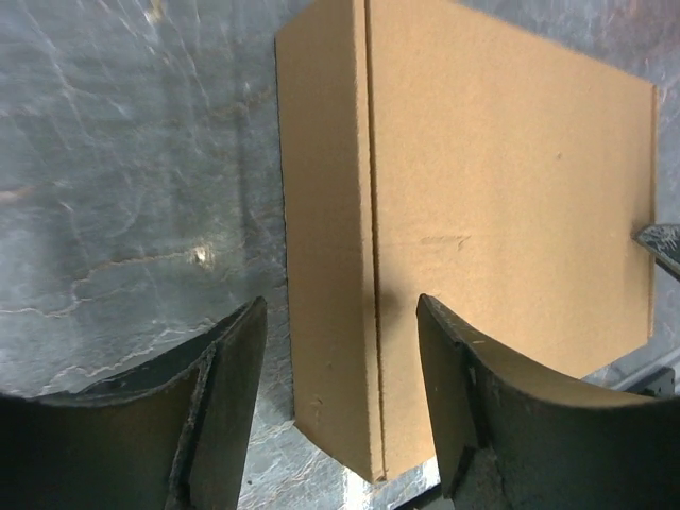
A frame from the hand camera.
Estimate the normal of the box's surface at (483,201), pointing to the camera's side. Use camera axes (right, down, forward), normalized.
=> x=0.57, y=0.04, z=-0.82
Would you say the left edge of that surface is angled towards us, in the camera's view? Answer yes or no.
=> yes
